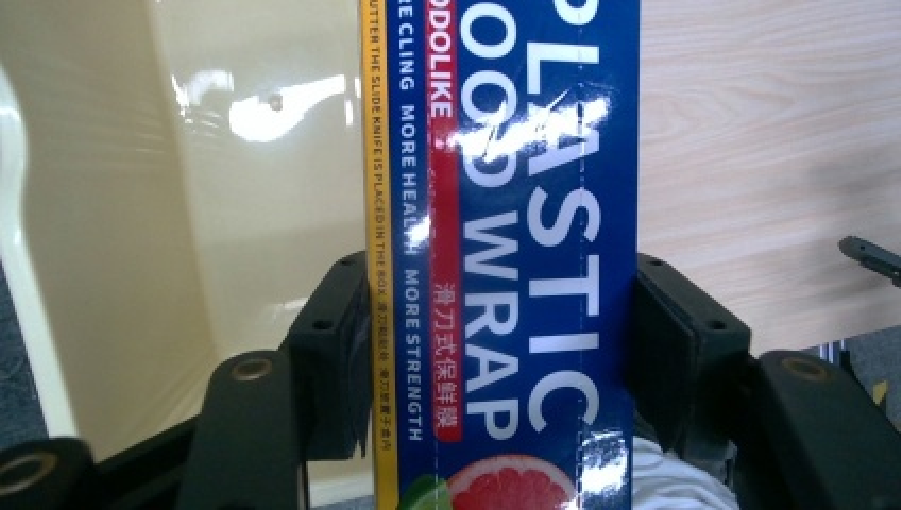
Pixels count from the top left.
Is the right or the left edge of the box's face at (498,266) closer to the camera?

The left edge

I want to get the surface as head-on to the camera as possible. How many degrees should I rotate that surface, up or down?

Turn it 5 degrees up

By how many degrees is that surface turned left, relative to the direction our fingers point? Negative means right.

-5

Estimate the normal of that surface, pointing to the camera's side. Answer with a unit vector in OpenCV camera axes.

x=0.09, y=0.06, z=-0.99

